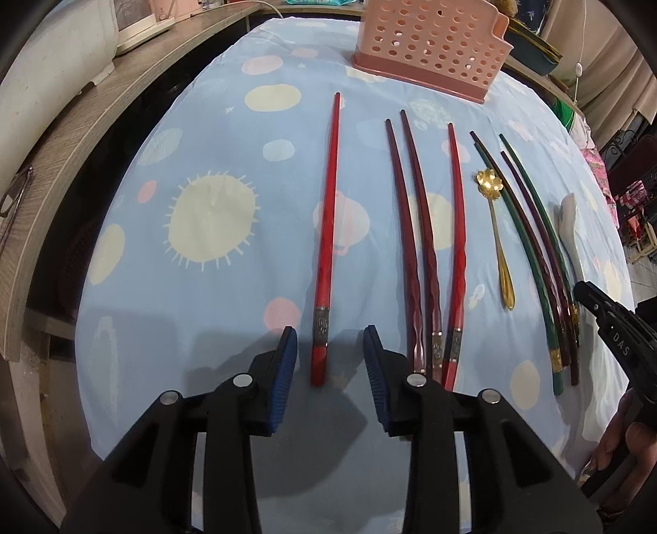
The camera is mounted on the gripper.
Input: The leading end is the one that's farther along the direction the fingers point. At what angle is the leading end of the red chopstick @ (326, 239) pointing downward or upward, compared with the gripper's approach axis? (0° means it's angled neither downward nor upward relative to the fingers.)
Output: upward by 53°
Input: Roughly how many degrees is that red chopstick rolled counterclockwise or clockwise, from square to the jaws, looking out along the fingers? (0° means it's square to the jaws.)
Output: clockwise by 4°
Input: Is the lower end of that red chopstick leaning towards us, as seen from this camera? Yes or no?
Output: yes
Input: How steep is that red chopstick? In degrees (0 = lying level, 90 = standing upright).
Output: 0°
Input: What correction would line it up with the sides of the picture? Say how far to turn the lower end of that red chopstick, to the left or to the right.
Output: turn it to the right by 4°
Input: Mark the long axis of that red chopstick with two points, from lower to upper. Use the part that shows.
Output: (316, 386) and (337, 92)
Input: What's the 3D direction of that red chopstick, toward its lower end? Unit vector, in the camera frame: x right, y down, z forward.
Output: (-0.06, 0.93, -0.36)
